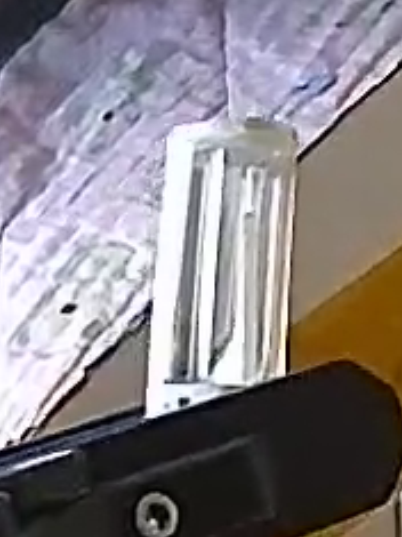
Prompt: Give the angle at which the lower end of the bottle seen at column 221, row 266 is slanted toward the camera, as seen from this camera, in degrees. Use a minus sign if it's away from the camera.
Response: 10

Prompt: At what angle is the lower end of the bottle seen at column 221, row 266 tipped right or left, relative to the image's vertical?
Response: 5 deg left

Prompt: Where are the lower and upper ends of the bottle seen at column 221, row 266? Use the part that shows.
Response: column 211, row 417 and column 236, row 115

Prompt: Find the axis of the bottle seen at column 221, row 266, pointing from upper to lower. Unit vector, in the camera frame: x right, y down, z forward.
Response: x=-0.08, y=0.98, z=-0.17

